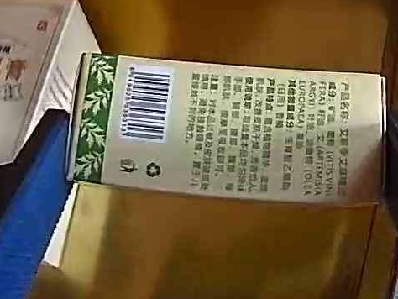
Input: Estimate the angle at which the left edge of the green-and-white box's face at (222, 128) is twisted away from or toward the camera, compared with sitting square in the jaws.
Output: 1 degree away from the camera.
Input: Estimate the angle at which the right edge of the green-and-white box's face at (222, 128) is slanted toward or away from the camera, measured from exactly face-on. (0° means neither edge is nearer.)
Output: 1 degree toward the camera.
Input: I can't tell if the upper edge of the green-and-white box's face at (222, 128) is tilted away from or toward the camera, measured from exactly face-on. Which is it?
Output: Away from the camera.
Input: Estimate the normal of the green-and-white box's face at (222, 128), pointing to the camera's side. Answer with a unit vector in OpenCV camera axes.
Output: (-0.06, -0.16, -0.99)
